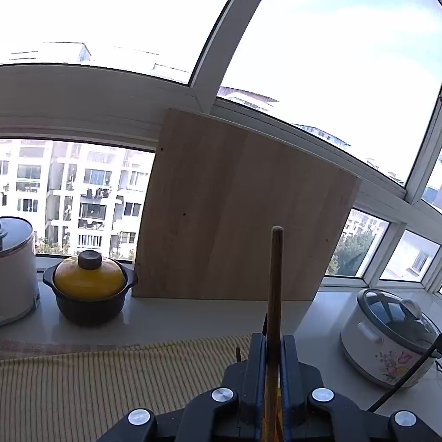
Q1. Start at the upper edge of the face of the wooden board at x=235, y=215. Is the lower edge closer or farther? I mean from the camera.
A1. farther

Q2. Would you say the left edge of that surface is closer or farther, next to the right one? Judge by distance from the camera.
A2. closer

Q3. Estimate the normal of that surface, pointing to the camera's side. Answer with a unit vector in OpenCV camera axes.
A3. x=0.33, y=0.31, z=-0.89

